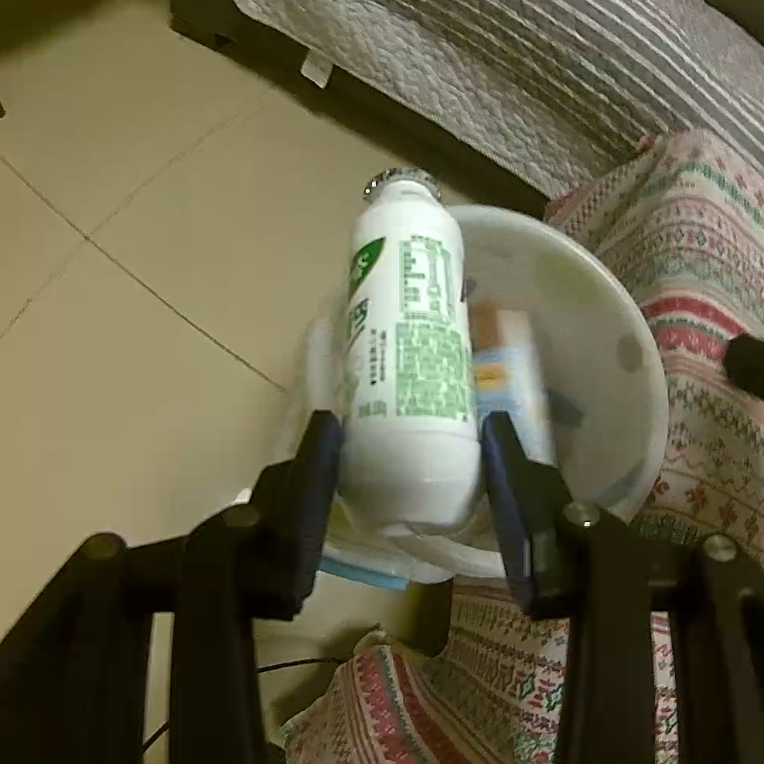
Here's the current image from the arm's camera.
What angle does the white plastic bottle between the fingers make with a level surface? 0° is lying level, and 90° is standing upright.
4°
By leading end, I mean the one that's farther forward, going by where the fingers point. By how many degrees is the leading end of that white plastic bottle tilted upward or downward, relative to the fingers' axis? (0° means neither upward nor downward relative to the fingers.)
43° up
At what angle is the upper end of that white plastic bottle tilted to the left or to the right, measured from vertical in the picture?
1° right
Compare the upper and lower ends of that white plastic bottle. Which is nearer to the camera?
Lower
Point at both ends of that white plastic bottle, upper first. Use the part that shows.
412,168 and 406,530
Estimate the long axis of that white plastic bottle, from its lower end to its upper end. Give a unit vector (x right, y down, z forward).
[0.04, -0.92, 0.38]
